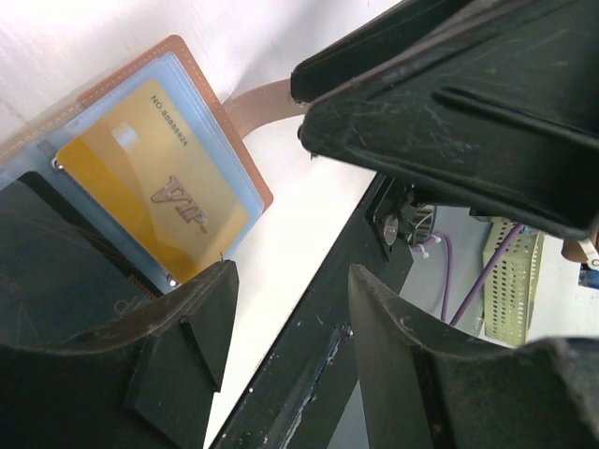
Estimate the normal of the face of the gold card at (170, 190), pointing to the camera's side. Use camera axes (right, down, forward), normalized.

x=0.79, y=0.04, z=-0.61

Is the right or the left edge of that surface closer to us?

left

